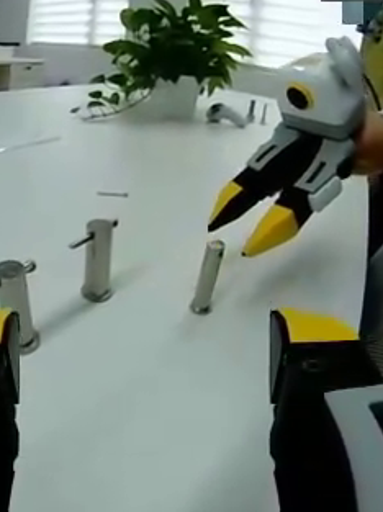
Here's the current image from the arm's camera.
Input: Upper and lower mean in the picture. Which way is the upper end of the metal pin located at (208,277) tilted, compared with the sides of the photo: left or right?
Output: Right
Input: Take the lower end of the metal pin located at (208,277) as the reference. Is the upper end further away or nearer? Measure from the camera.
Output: Nearer
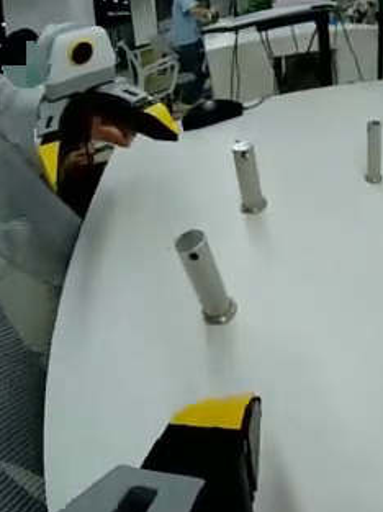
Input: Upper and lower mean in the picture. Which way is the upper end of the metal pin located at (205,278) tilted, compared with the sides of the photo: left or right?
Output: Left
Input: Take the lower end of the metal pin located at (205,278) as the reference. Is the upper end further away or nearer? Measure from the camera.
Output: Nearer
